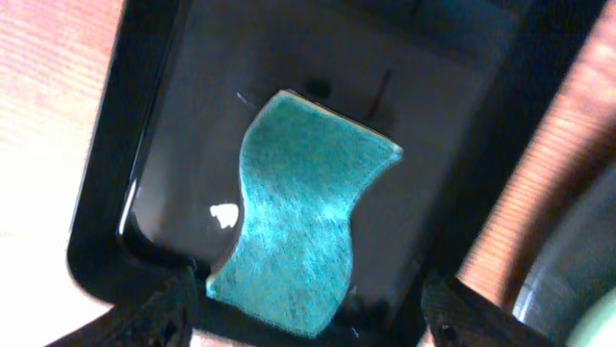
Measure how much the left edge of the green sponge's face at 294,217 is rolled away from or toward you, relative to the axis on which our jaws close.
Toward by 2°.
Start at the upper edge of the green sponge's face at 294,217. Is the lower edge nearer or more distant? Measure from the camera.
More distant.
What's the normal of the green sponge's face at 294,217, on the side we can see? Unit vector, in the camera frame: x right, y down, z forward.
[0.03, 0.22, -0.97]
